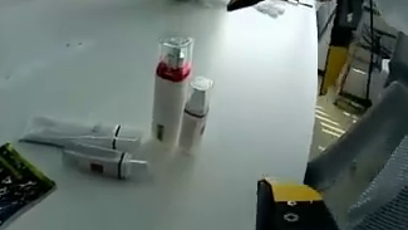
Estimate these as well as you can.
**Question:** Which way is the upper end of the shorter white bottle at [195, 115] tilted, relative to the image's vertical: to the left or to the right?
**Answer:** Right

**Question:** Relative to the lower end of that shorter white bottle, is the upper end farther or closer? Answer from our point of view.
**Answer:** Closer

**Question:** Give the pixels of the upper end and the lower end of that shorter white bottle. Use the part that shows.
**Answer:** [203, 77] and [186, 153]

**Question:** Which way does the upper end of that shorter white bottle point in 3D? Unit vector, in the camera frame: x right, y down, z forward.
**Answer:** x=0.18, y=-0.80, z=-0.57

